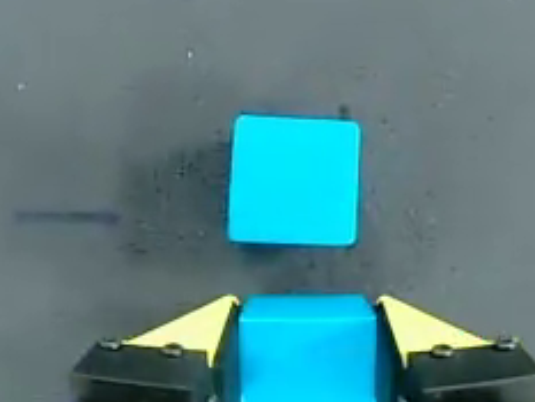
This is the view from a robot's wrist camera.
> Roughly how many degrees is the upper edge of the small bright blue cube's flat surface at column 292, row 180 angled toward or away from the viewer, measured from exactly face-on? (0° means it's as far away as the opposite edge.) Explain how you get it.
Normal (right, down, forward): [0.00, -0.01, -1.00]
Result: away by 3°
